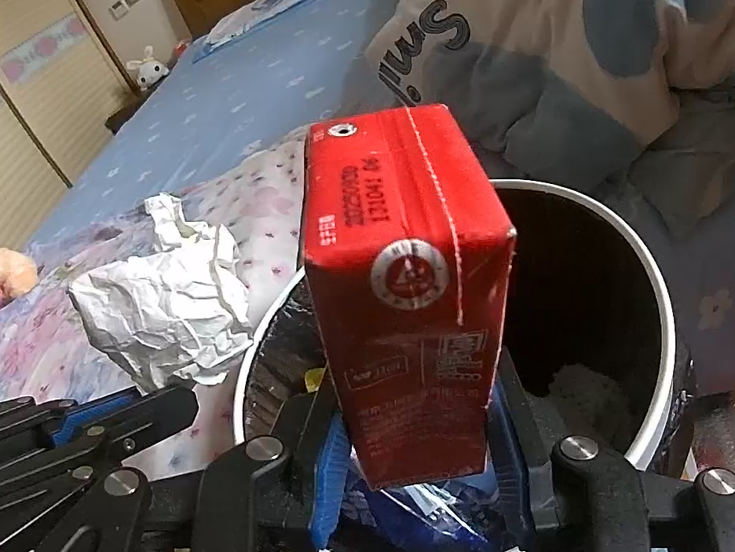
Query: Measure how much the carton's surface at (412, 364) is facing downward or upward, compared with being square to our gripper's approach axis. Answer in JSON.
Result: {"direction": "down", "degrees": 22}
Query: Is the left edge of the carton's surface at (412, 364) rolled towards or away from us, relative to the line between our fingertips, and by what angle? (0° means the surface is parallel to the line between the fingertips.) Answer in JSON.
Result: {"direction": "towards", "degrees": 5}
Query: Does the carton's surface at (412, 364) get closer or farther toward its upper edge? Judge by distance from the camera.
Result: closer
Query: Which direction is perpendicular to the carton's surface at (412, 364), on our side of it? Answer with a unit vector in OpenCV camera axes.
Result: x=0.01, y=0.67, z=-0.75
